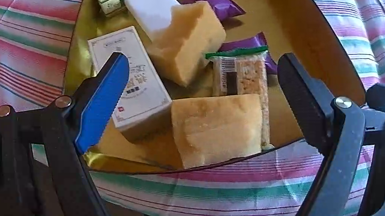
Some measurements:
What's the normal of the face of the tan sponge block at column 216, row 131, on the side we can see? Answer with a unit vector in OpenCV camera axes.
[0.06, -0.20, -0.98]
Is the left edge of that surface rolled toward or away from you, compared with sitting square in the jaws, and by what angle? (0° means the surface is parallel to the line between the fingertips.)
Toward me by 5°.
